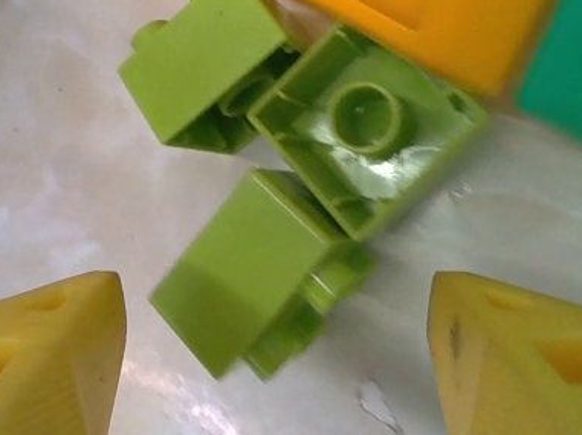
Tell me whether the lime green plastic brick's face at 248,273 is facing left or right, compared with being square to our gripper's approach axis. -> Left
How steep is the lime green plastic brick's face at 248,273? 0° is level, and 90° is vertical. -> 3°
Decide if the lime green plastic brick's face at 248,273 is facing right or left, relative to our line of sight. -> Left
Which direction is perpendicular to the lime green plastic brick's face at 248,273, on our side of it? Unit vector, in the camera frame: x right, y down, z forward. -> x=-0.29, y=0.05, z=-0.96
